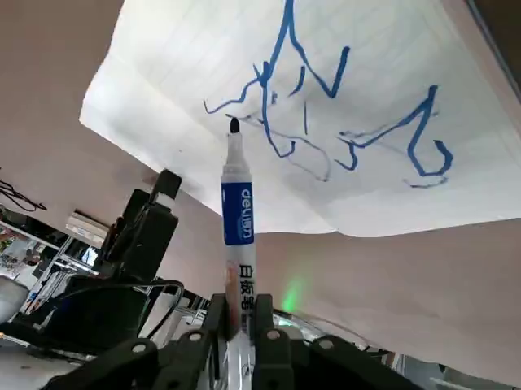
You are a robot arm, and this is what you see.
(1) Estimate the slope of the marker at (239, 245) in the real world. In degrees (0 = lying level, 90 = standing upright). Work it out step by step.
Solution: Ends: upper (233, 118); lower (245, 389)
Axis, lower to upper (right, down, forward): [-0.04, -1.00, -0.01]
Up: [-0.36, 0.84, -0.42]
Result: 55°
